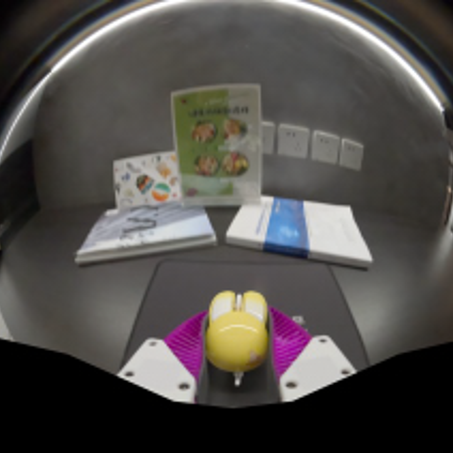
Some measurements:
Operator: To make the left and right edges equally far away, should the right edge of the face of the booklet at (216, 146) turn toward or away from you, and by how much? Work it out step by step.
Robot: Normal (right, down, forward): (-0.07, 0.49, -0.87)
Result: Turn it 7 deg away from me
